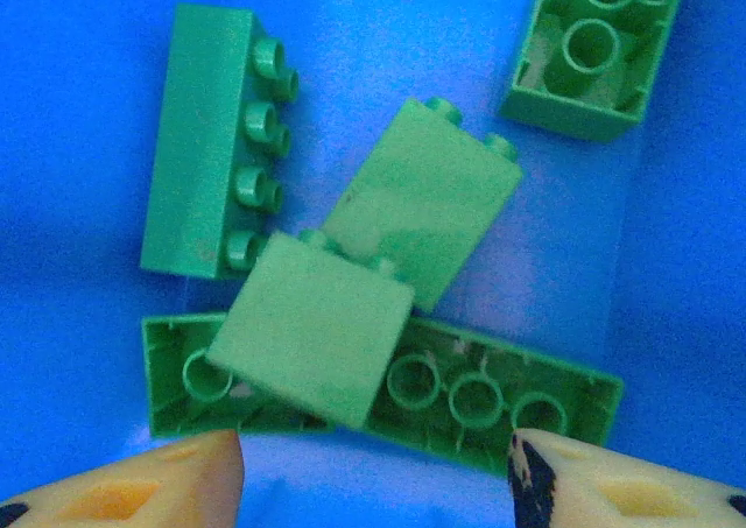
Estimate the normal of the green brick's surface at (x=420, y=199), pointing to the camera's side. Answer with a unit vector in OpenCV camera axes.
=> x=-0.01, y=0.01, z=-1.00
